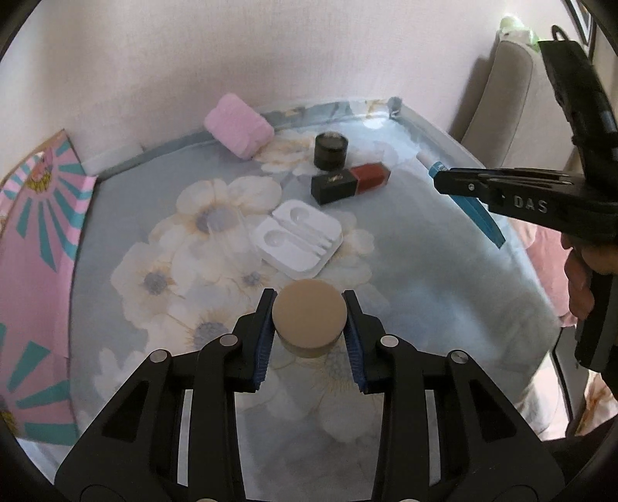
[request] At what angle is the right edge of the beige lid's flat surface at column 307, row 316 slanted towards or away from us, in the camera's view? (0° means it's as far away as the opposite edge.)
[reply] Away from us by 1°
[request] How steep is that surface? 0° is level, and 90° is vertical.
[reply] 3°
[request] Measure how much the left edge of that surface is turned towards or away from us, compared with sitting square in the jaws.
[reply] 0°
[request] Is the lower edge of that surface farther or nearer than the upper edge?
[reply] Nearer
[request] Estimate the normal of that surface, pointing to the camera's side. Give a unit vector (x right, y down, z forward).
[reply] x=0.02, y=-0.59, z=-0.81
